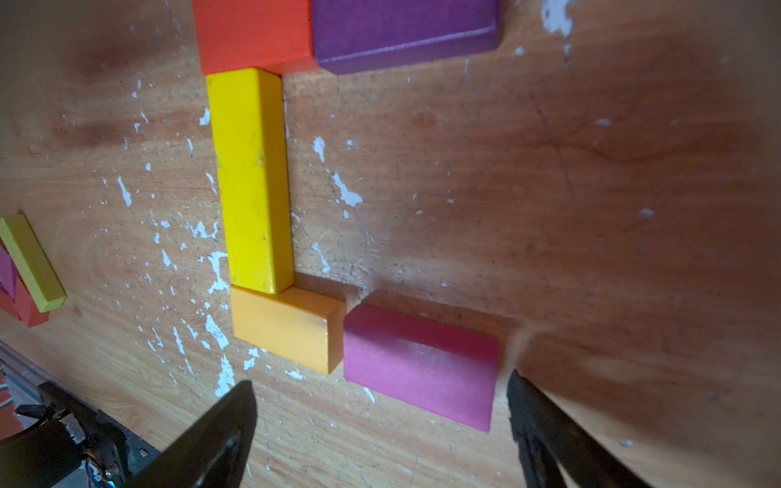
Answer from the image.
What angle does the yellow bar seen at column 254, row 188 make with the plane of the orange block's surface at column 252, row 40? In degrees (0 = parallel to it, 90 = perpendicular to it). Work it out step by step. Ends: lower column 262, row 295; upper column 244, row 67
Axis, upper to lower (right, down, forward): (-0.03, 0.97, 0.25)
Other normal: (-0.38, 0.24, -0.89)
Result: 1°
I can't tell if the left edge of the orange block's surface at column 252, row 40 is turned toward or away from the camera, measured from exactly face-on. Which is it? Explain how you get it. Normal (right, down, forward): (-0.38, 0.24, -0.89)
Result: away from the camera
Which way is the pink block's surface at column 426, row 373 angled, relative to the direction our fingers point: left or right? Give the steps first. Normal (right, down, forward): (-0.37, 0.21, -0.90)
Fingers: (-0.02, -0.46, 0.89)
Result: left
